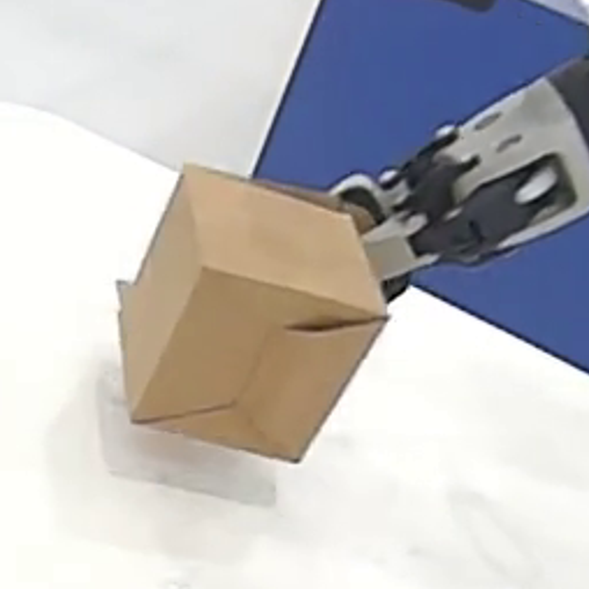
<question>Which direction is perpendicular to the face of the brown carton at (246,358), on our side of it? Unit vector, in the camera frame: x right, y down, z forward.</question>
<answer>x=0.10, y=0.51, z=-0.85</answer>
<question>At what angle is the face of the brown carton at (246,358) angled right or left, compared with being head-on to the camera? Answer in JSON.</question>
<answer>{"direction": "right", "degrees": 5}</answer>
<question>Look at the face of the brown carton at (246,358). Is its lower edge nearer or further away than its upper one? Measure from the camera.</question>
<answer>further away</answer>
